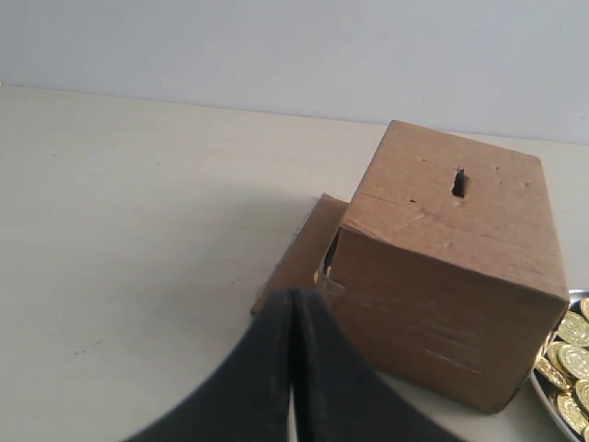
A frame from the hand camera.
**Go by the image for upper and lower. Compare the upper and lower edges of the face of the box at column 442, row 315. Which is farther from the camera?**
Lower

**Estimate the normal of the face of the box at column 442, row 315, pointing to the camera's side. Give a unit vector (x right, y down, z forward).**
(-0.32, 0.51, -0.80)

